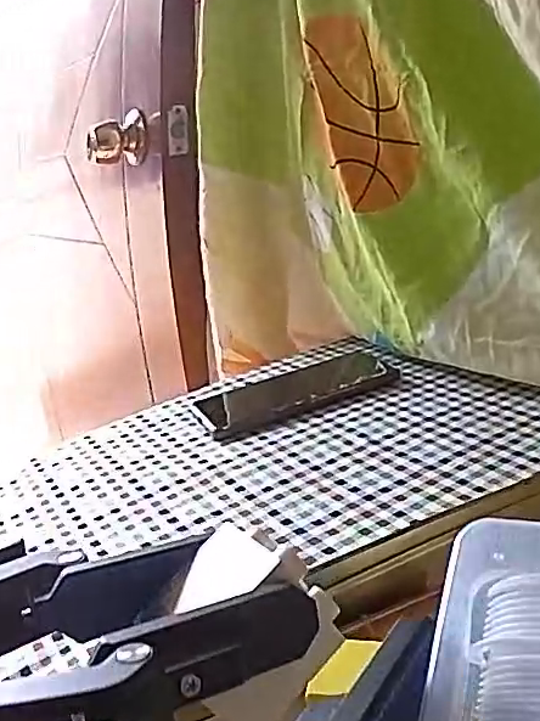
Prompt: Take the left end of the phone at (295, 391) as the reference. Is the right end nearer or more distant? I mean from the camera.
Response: more distant

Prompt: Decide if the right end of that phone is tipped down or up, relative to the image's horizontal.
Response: up

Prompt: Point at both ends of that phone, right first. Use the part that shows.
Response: (394, 361) and (198, 423)

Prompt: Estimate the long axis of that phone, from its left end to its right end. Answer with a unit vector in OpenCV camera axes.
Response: x=0.93, y=-0.25, z=0.28

